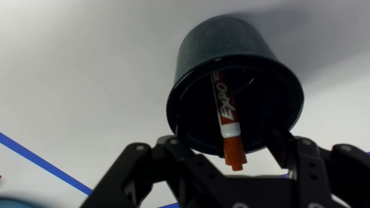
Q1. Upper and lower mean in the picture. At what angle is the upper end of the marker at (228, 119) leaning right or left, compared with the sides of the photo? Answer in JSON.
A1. {"direction": "left", "degrees": 10}

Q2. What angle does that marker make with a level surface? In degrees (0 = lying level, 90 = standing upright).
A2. 58 degrees

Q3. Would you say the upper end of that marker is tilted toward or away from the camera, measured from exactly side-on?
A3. away

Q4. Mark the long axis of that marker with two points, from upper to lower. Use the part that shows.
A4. (219, 71) and (237, 170)

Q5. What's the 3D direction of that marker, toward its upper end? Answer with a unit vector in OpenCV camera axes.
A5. x=-0.11, y=-0.94, z=0.32

